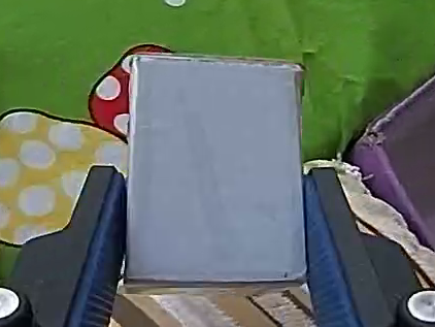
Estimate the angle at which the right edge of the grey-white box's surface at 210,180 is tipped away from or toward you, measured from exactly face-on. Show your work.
Normal (right, down, forward): x=0.07, y=-0.30, z=-0.95
Result: 4° away
